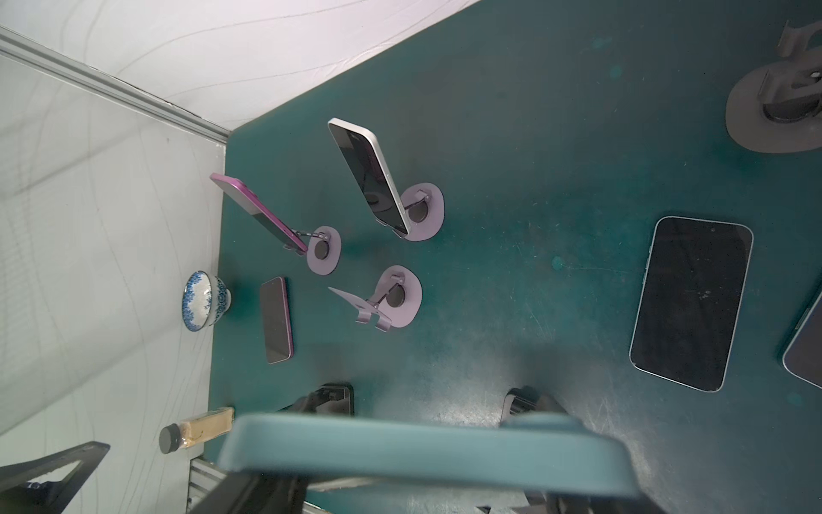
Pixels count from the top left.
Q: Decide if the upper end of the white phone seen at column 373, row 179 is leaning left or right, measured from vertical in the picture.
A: Left
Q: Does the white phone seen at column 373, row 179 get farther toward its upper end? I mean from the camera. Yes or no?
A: No
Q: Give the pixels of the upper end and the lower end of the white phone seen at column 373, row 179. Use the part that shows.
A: column 339, row 114 and column 403, row 237
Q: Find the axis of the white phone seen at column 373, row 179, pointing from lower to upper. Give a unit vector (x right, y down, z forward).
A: x=-0.33, y=-0.58, z=-0.74
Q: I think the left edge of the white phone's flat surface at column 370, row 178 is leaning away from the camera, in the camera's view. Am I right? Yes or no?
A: Yes
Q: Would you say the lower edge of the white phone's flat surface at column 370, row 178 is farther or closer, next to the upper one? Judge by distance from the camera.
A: Farther
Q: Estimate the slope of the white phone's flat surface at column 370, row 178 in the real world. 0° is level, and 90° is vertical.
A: 61 degrees
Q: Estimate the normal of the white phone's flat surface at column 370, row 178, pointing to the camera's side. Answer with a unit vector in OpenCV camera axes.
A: x=-0.61, y=0.73, z=-0.30
